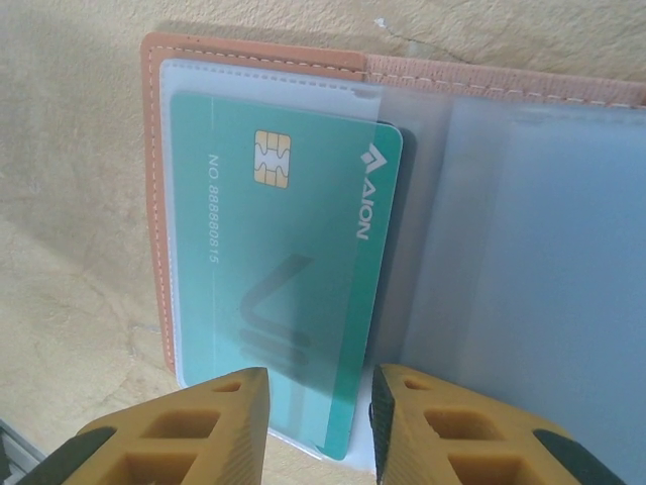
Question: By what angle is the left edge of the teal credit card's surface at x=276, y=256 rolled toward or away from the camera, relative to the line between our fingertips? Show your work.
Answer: Normal (right, down, forward): (-0.41, 0.29, -0.87)
Line between the fingertips: (1.00, 0.00, -0.01)
Result: 24° away from the camera.

